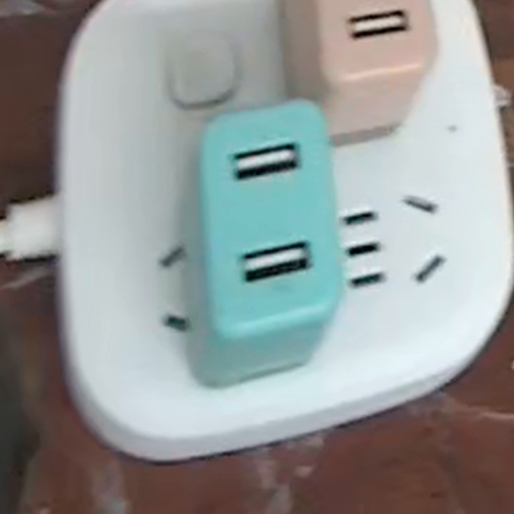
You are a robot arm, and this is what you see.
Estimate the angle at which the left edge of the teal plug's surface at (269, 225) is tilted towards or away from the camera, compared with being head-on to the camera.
towards the camera by 5 deg
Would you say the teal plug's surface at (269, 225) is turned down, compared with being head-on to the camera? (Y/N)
N
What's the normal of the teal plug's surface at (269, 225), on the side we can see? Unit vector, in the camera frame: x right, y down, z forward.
x=0.08, y=-0.22, z=-0.97
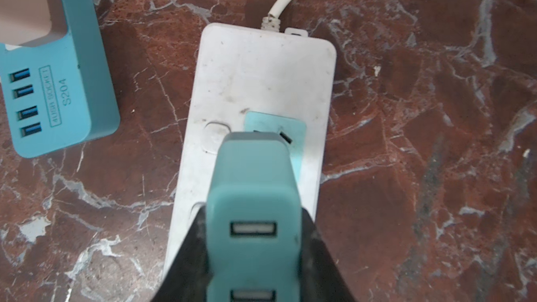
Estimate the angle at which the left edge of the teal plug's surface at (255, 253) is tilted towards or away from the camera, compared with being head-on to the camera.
towards the camera by 1 deg
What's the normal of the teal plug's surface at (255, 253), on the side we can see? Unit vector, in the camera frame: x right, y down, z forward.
x=0.06, y=0.36, z=-0.93
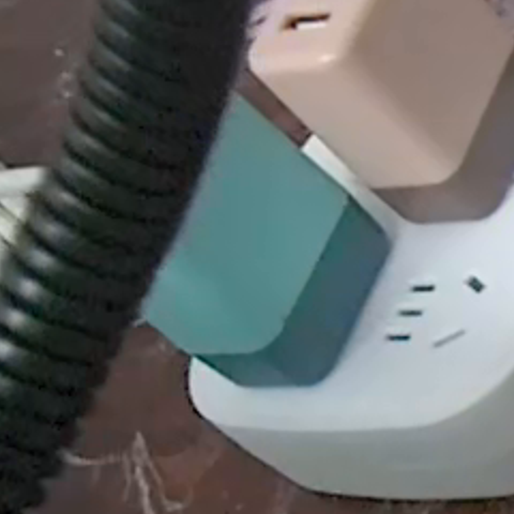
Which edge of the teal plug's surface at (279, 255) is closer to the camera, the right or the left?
the left edge
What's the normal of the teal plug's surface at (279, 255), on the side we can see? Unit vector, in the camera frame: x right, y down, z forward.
x=0.62, y=-0.05, z=-0.79
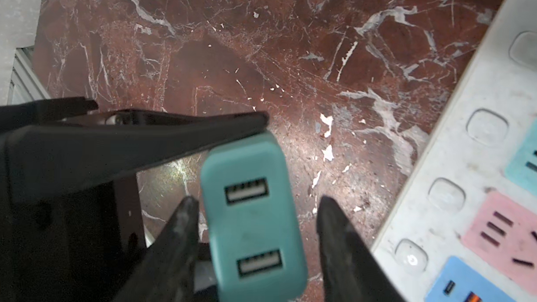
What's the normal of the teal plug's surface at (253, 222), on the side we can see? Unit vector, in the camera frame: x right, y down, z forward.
x=0.08, y=0.17, z=-0.98
